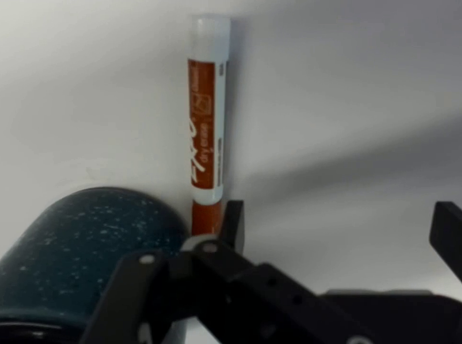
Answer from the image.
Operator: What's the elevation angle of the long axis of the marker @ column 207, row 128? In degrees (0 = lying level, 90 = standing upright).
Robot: 1 deg
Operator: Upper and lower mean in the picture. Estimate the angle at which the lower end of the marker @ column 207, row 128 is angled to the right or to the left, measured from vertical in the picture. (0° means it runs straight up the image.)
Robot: 0 deg
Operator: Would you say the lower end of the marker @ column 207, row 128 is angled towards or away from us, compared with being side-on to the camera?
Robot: away
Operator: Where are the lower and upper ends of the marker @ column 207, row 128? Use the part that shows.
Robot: column 207, row 234 and column 206, row 14
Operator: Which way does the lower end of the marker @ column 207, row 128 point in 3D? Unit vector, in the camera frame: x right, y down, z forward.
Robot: x=-0.03, y=0.88, z=0.47
